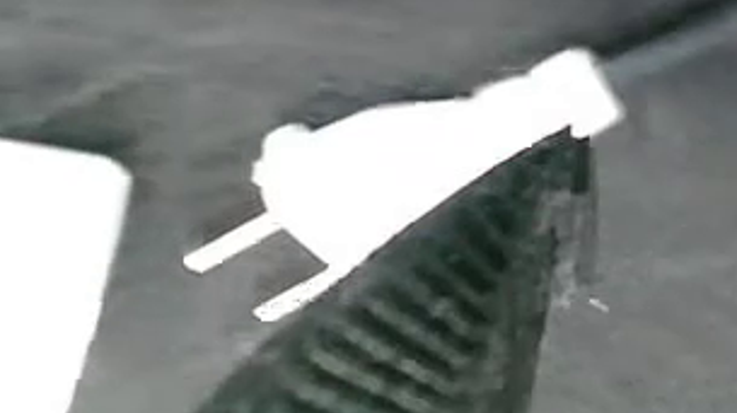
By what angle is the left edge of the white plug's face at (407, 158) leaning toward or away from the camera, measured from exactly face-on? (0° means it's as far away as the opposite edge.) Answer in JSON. {"direction": "away", "degrees": 1}
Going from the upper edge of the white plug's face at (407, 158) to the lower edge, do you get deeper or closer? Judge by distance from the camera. Deeper
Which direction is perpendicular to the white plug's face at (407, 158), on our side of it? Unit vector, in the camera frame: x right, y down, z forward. [-0.03, 0.79, -0.61]
